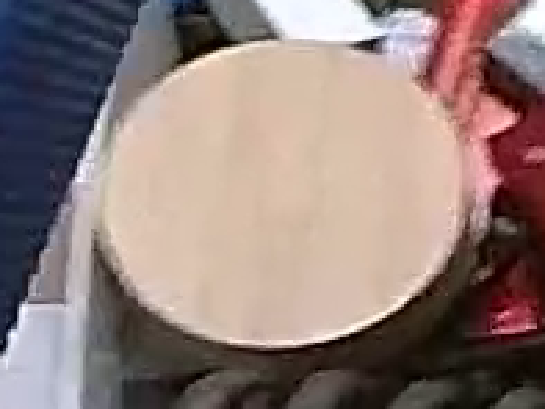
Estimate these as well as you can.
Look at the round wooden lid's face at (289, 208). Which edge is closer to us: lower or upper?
lower
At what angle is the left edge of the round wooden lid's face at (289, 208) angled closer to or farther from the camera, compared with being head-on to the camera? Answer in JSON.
{"direction": "farther", "degrees": 11}
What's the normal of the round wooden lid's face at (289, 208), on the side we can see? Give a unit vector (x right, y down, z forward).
(-0.17, -0.49, -0.85)
